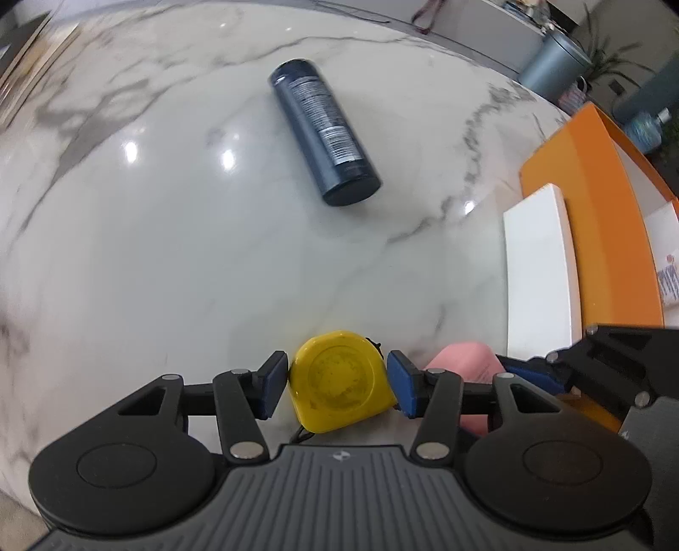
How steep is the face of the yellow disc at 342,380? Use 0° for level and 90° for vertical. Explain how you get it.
Normal (right, down, forward): [0.00, -0.20, -0.98]
Up: [0.23, -0.32, -0.92]
Result: 15 degrees

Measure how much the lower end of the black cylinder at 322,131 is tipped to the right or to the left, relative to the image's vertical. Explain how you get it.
Ends: lower 358,202; upper 285,62
Result: to the right by 28 degrees

